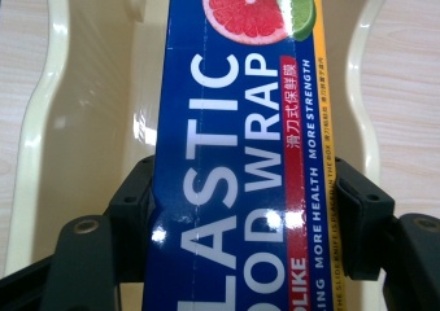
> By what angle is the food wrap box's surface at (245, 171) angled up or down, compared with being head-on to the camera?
12 degrees up.
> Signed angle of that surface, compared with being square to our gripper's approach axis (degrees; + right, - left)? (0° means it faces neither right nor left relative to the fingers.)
2
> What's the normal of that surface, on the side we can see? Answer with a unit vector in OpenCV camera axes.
[0.06, -0.26, -0.96]
